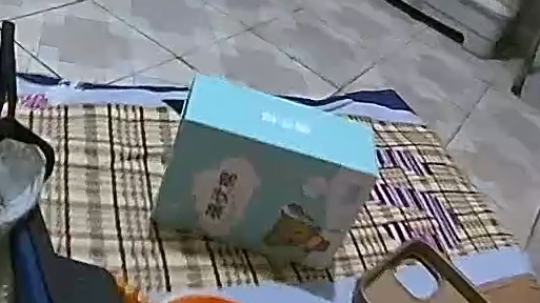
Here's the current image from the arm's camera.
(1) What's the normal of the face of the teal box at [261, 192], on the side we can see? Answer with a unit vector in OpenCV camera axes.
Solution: [-0.01, 0.54, -0.84]
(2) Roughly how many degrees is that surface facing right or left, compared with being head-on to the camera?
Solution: 2° left
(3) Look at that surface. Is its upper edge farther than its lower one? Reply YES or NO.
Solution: NO
